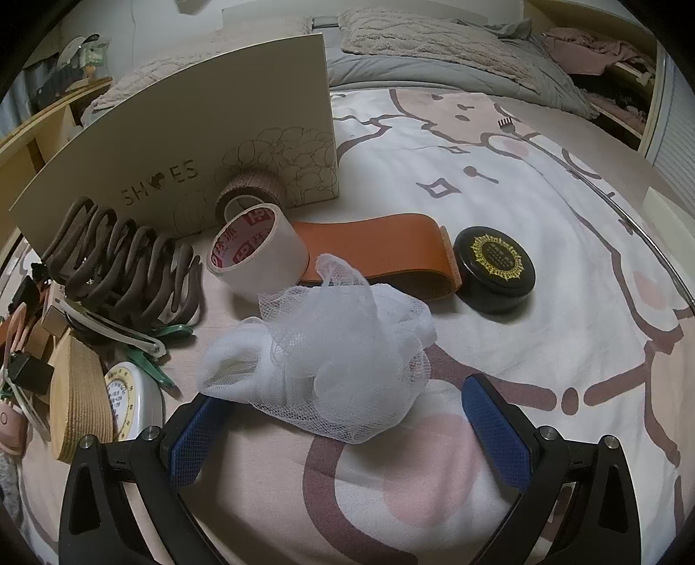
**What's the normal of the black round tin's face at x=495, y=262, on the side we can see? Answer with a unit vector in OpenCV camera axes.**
[0.00, -0.59, -0.81]

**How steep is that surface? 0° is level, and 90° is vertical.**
5°.

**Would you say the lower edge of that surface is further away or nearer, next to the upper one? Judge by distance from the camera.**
Nearer.

